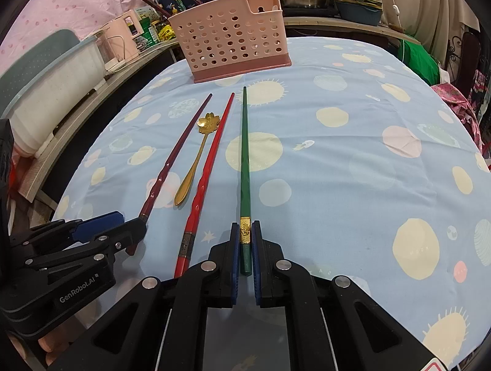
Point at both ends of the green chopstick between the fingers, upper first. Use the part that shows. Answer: (244, 86) and (245, 276)
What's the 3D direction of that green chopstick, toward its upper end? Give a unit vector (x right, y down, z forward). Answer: x=-0.01, y=-0.80, z=0.60
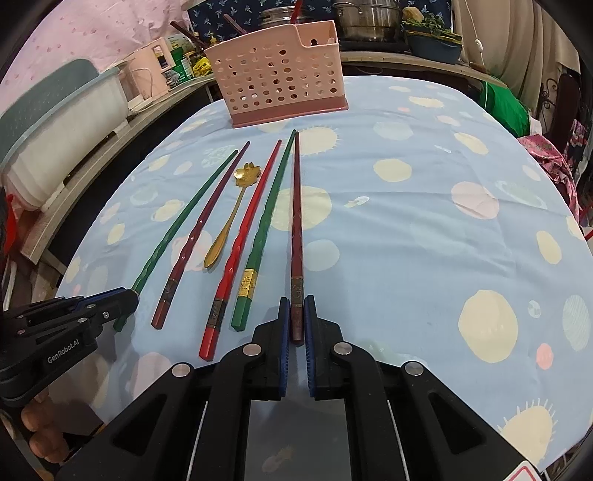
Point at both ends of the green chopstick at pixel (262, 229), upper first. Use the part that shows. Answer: (294, 129) and (236, 330)
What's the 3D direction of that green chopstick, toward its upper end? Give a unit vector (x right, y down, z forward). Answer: x=0.13, y=-0.78, z=0.61
